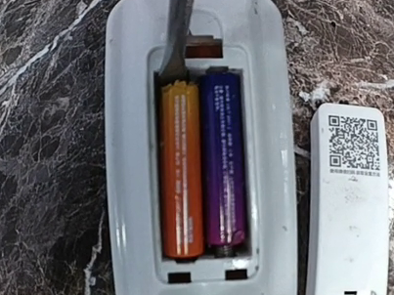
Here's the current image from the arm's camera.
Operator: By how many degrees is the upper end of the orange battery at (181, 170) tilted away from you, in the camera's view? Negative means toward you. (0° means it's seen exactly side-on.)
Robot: 8
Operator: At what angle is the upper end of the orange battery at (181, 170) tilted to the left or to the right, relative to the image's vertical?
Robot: Left by 2°.
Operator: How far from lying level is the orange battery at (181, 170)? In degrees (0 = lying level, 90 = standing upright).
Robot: 7°.
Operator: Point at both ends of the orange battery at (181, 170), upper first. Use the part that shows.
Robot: (178, 81) and (185, 258)
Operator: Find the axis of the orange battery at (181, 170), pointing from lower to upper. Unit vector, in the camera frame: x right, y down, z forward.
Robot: (-0.04, -0.98, 0.19)
